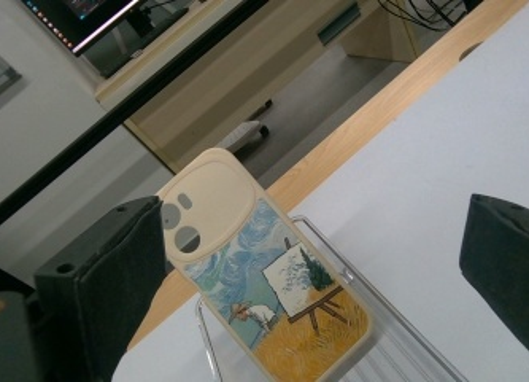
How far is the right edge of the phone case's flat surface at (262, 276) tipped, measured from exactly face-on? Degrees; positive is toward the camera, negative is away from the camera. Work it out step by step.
Normal (right, down, forward): [-0.09, -0.12, -0.99]
Result: 5
